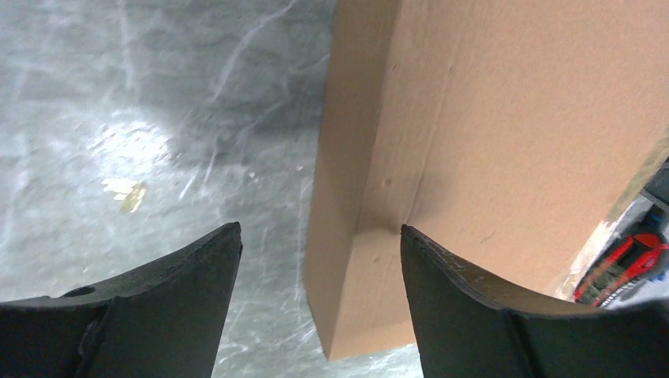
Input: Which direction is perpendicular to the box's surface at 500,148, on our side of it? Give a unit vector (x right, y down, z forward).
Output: x=0.31, y=0.52, z=-0.80
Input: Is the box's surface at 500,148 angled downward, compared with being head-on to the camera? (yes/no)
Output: yes
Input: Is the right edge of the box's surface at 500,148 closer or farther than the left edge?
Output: farther
